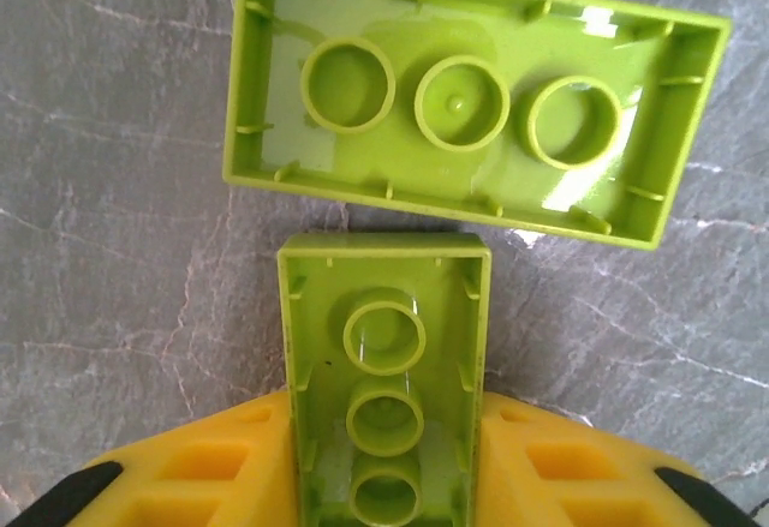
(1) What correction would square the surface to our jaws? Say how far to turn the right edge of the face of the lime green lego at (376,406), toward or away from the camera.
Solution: Turn it toward the camera by 1°.
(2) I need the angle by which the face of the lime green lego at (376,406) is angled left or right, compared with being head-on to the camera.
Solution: Left by 1°.
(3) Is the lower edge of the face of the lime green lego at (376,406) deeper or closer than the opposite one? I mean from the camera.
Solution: Deeper.
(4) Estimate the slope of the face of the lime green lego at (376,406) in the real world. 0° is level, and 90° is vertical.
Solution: 3°.
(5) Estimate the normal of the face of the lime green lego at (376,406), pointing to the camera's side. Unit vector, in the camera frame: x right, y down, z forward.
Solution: (0.01, 0.29, -0.96)
